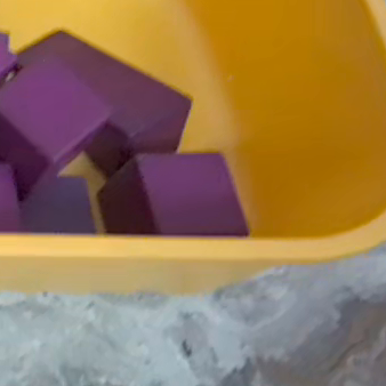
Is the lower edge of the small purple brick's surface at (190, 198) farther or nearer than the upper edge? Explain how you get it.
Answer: Normal (right, down, forward): (0.46, -0.43, -0.78)
Result: nearer
